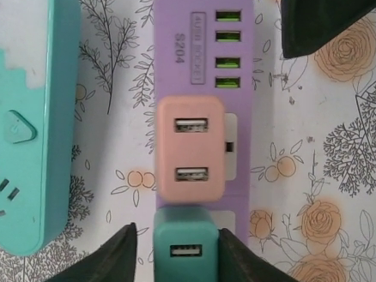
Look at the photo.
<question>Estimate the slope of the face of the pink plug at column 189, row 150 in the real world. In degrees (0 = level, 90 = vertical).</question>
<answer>3 degrees</answer>
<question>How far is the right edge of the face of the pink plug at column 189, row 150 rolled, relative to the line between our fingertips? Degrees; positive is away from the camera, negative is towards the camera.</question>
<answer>7</answer>
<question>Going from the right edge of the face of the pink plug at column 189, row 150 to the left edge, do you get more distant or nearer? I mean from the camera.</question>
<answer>nearer</answer>
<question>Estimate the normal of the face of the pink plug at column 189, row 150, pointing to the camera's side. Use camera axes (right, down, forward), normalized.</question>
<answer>[0.15, -0.01, -0.99]</answer>
